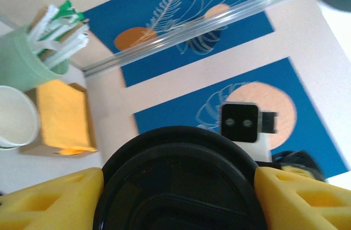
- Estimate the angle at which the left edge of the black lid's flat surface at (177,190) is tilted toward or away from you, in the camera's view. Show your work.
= Normal (right, down, forward): x=-0.10, y=-0.17, z=-0.98
Result: away by 5°
